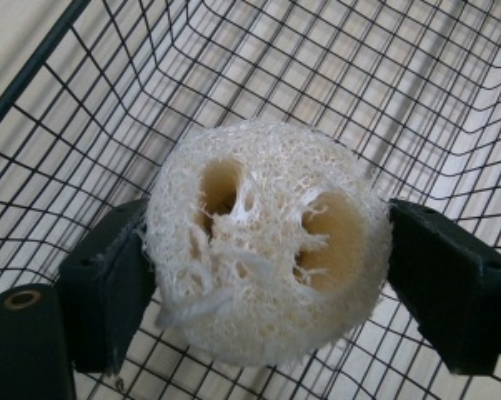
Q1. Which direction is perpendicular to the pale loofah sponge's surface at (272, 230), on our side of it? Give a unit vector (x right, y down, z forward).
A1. x=0.21, y=-0.23, z=-0.95

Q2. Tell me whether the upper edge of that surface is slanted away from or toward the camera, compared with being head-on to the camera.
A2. Away from the camera

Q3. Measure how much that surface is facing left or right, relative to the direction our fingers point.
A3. Right by 12 degrees

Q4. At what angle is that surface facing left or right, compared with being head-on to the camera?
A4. Right by 16 degrees

